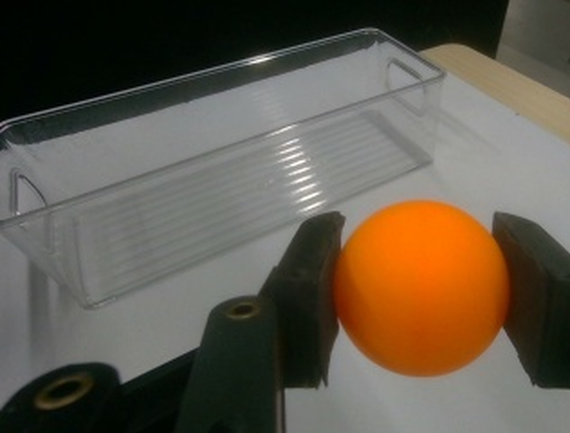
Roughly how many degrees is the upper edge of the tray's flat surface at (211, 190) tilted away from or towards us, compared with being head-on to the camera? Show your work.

Normal (right, down, forward): (0.39, 0.69, -0.61)
Result: 43° towards

